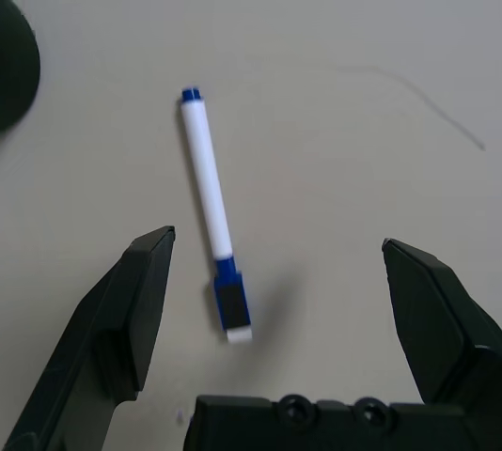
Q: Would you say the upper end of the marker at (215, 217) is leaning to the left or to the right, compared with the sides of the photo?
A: To the left.
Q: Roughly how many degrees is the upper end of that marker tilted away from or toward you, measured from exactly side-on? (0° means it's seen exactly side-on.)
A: Toward me by 6 degrees.
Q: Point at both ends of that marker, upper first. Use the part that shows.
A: (189, 87) and (240, 342)
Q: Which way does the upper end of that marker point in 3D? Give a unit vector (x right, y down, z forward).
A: x=-0.18, y=-0.97, z=-0.14
